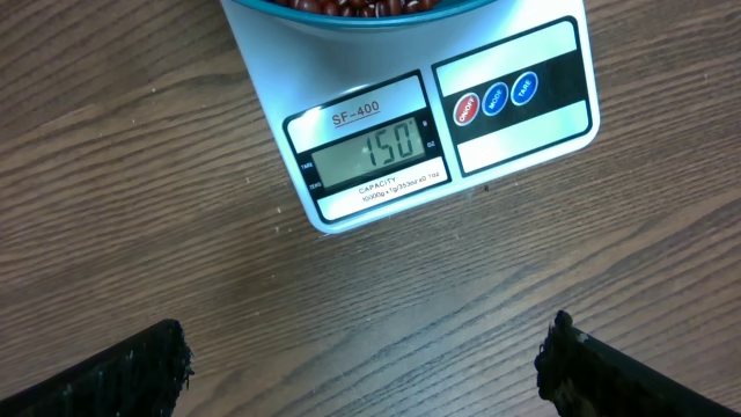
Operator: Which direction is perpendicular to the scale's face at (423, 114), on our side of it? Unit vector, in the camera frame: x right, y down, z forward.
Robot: x=0.05, y=0.29, z=-0.96
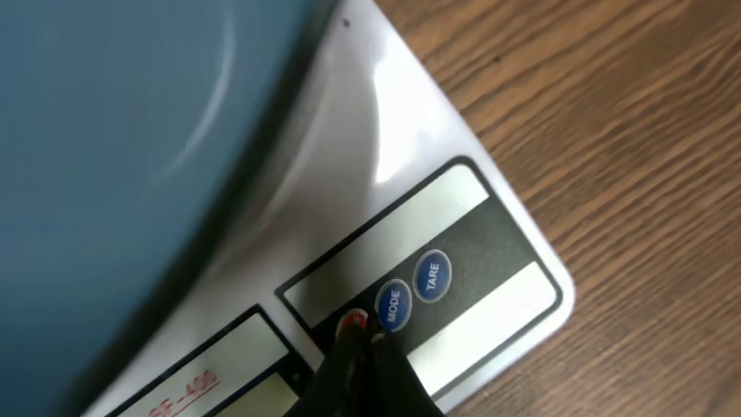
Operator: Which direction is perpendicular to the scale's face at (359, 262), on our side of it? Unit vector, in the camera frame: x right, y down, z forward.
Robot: x=0.04, y=0.04, z=-1.00
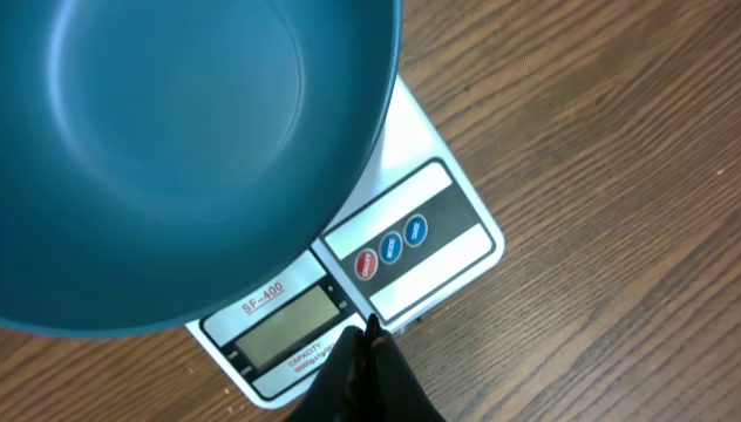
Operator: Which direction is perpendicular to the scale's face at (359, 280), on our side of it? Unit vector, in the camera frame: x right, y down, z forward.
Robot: x=0.05, y=0.16, z=-0.99
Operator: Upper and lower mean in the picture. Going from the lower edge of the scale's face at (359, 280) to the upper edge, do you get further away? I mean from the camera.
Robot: No.
